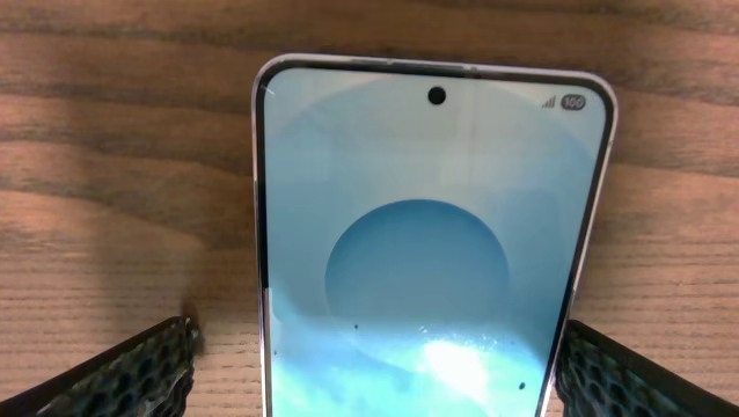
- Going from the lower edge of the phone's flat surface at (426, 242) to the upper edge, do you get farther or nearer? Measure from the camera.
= Nearer
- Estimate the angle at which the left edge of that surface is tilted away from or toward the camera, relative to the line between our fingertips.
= 0 degrees
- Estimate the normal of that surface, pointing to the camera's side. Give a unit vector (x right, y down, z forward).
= (0.00, 0.27, -0.96)
